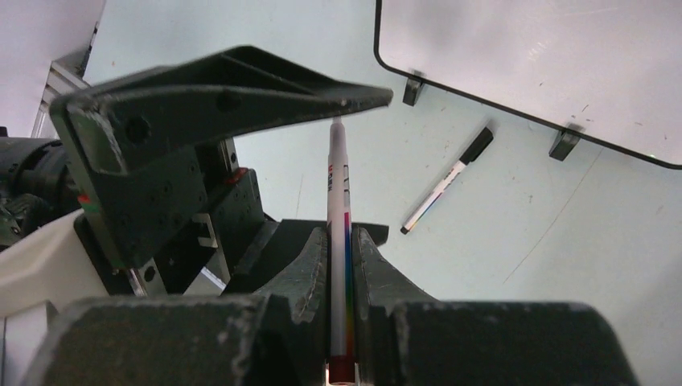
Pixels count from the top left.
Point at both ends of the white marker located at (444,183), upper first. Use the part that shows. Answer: (491,130) and (401,232)
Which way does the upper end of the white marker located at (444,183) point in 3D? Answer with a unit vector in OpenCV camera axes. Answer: x=0.57, y=-0.75, z=-0.33
